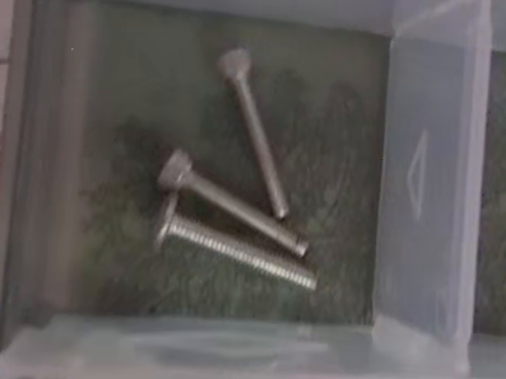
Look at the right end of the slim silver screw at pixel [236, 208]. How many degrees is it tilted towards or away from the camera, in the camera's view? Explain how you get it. Ends: right [307, 251]; left [164, 164]
Axis, left to right (right, down, forward): [0.86, 0.50, 0.13]
Result: 7 degrees away
